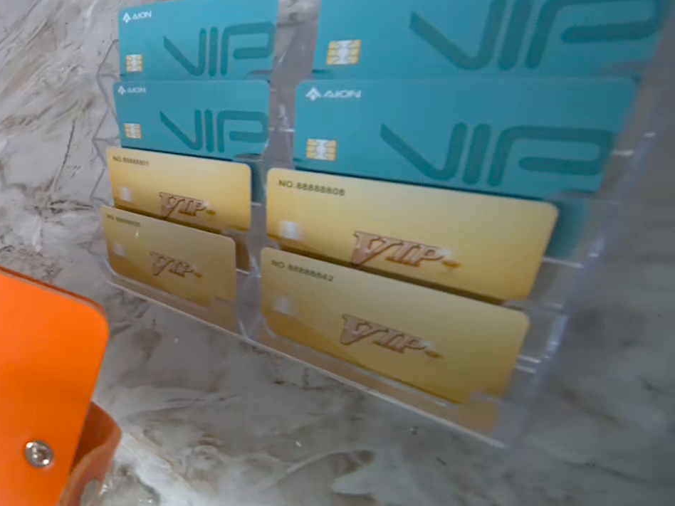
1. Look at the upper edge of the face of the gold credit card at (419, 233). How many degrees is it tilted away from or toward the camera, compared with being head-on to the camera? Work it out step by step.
Normal (right, down, forward): x=-0.40, y=0.48, z=-0.78
Result: Toward by 29°
